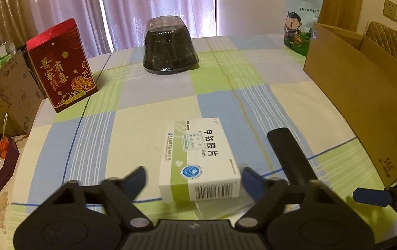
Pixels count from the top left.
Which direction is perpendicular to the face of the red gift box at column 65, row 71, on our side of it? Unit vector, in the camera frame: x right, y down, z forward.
x=0.63, y=0.55, z=-0.55
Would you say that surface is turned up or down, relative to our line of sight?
Down.
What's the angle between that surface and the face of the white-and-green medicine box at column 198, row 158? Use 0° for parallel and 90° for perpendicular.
76 degrees.
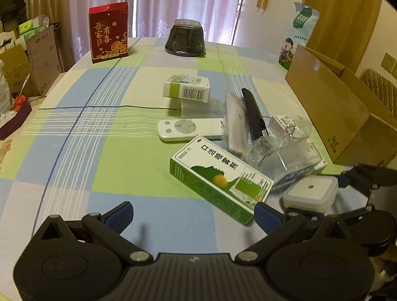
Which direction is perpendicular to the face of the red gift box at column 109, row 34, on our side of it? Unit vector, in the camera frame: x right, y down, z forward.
x=0.50, y=0.70, z=-0.52
